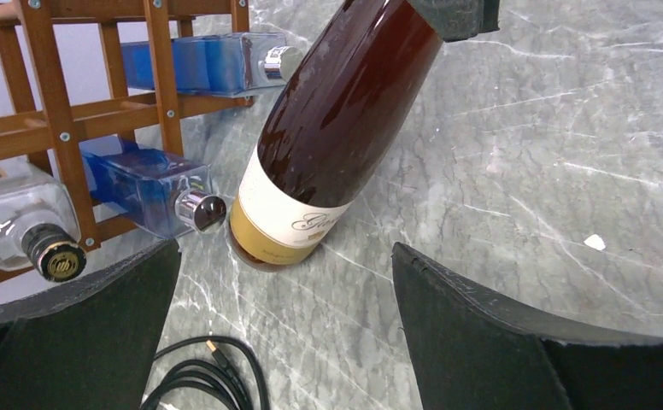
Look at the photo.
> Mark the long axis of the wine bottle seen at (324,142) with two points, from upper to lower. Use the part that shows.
(408,1) and (250,265)
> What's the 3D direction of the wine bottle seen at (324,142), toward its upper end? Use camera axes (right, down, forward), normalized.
[0.47, -0.67, -0.57]
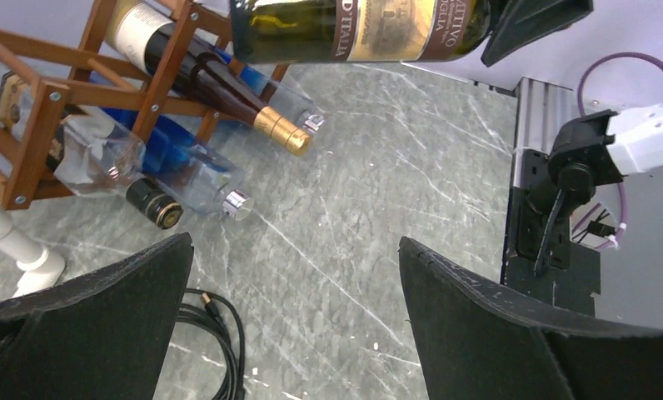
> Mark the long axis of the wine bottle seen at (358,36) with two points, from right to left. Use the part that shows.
(495,35) and (232,38)
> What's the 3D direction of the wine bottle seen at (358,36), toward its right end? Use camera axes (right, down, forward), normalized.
[0.98, -0.07, 0.19]
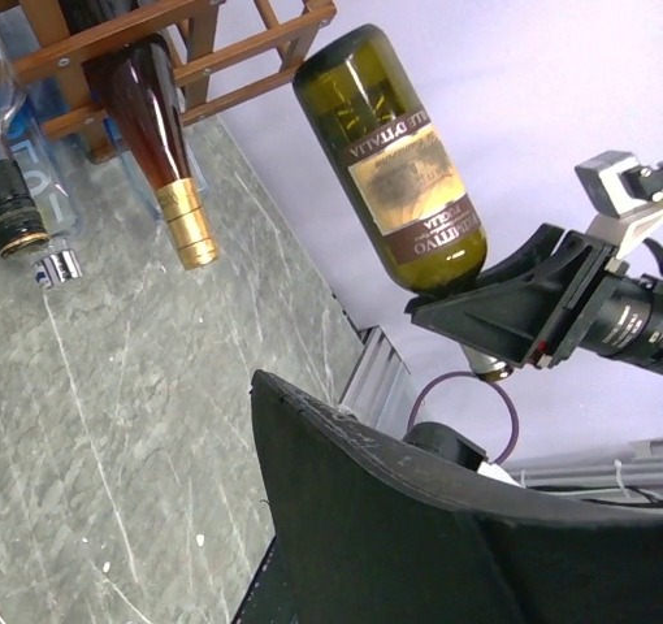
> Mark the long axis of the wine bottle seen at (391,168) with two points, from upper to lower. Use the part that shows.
(327,45) and (454,291)
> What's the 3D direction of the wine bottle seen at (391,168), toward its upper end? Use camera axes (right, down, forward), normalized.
[-0.43, -0.87, -0.23]
